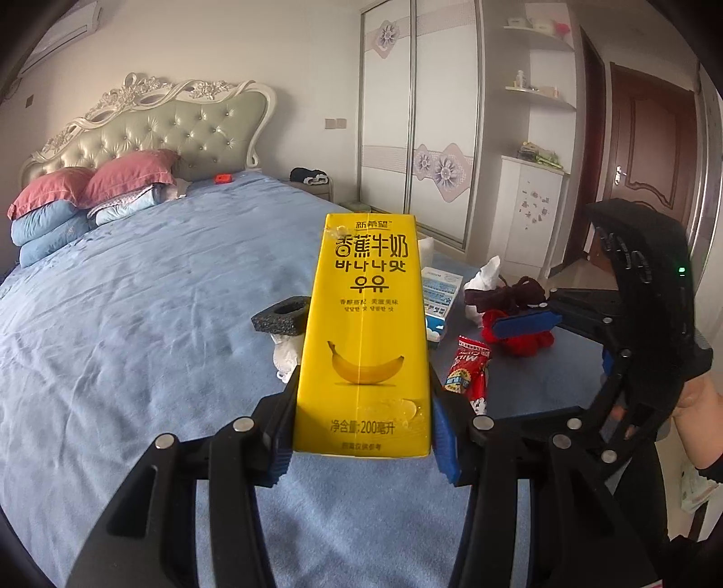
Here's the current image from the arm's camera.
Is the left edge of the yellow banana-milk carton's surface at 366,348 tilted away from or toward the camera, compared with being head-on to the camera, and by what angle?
Away by 4°.

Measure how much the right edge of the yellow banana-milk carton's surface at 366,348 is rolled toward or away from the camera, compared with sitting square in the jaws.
Toward by 5°.

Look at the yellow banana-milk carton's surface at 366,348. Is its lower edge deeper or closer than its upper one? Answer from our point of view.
Closer.

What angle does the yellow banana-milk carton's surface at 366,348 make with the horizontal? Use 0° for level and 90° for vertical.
23°.

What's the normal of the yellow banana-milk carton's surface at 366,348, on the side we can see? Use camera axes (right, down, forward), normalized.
x=-0.07, y=-0.58, z=-0.81

